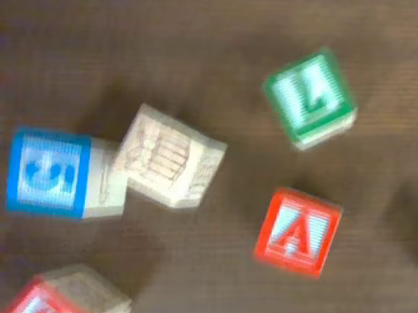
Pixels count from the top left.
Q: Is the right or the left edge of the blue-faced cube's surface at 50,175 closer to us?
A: Right
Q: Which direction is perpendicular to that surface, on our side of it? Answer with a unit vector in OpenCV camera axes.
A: x=-0.32, y=-0.08, z=-0.94
